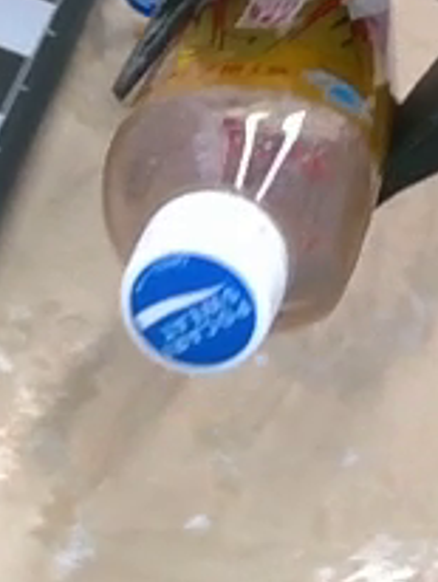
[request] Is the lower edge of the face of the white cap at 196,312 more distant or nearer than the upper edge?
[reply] more distant
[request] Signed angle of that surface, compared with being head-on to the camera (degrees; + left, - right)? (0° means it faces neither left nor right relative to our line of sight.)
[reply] 16
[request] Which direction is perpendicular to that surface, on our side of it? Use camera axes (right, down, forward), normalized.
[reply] x=-0.23, y=0.44, z=-0.87
